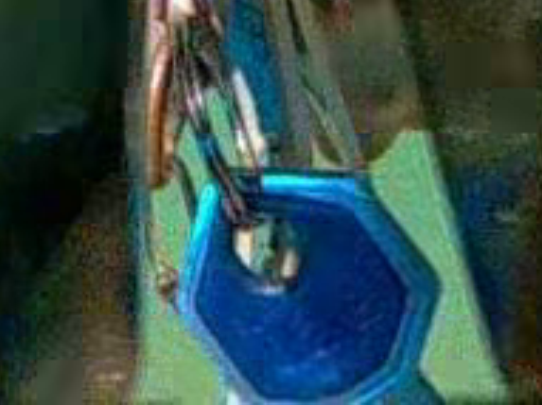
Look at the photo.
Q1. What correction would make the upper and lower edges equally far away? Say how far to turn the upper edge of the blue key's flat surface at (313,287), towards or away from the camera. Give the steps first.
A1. Normal (right, down, forward): [-0.09, 0.35, -0.93]
Result: turn it 24° away from the camera

